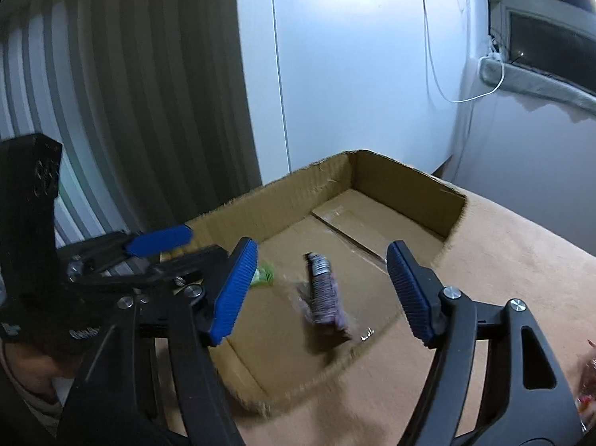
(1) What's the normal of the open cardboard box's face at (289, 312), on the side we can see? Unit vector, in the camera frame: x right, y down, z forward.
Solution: [-0.08, -0.73, -0.67]
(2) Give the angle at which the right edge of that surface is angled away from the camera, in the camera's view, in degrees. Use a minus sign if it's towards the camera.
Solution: -8
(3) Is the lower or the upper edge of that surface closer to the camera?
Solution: Lower
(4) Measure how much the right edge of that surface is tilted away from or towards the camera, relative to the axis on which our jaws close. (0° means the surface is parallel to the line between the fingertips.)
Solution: 2° towards
